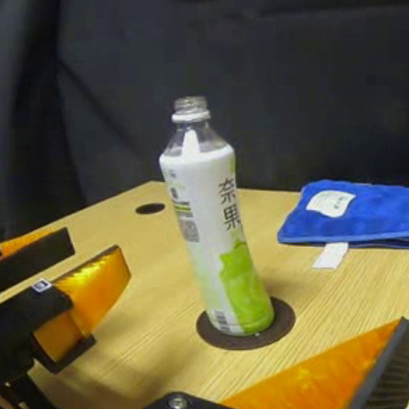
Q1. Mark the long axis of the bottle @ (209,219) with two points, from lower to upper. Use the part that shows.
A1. (249,336) and (188,97)

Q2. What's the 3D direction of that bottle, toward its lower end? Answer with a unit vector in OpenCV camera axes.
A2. (0.19, 0.94, 0.27)

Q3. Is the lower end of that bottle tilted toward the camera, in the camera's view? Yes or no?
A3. no

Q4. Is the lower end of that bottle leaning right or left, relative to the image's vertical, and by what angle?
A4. right by 14 degrees

